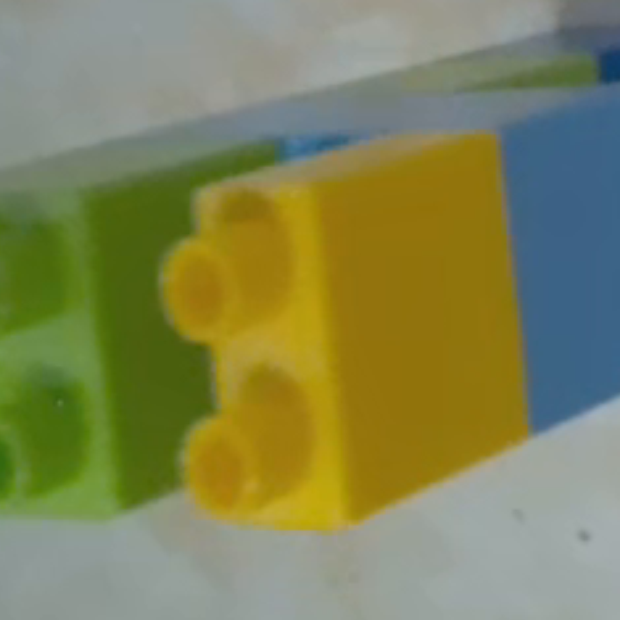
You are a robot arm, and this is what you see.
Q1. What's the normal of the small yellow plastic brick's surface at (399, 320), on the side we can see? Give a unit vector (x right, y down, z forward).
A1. (0.55, 0.10, -0.83)

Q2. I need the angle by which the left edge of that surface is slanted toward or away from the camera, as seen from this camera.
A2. toward by 35°

